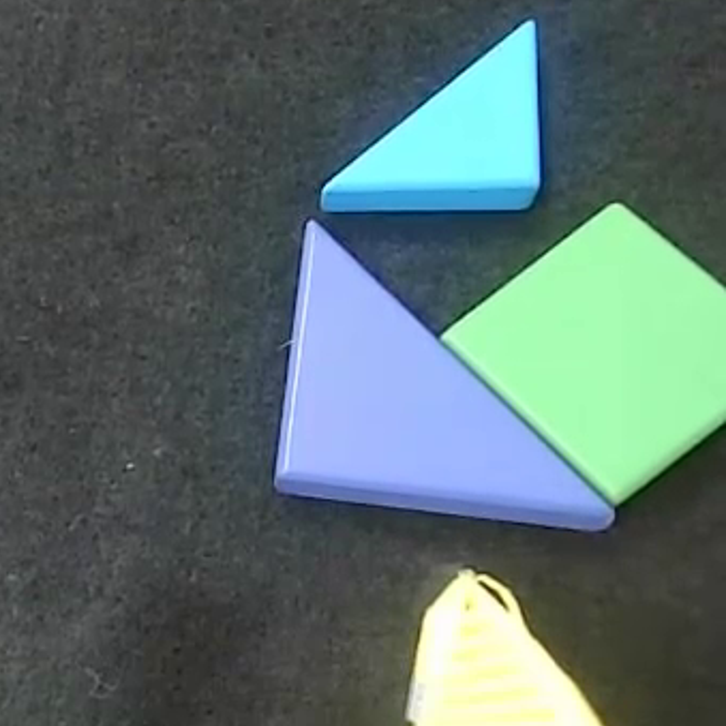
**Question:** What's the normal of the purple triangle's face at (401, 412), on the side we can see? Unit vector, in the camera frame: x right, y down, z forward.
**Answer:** [0.09, -0.39, -0.92]

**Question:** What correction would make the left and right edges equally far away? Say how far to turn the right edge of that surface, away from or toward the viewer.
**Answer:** turn it toward the viewer by 8 degrees

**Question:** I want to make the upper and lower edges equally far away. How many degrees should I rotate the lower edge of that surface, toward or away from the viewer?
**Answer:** turn it away from the viewer by 20 degrees

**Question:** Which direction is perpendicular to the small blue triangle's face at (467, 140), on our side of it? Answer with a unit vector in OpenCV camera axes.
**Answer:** [0.07, -0.39, -0.92]

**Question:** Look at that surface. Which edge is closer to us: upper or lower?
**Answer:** lower

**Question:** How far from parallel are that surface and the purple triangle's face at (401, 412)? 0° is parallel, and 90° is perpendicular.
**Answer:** 1 degree

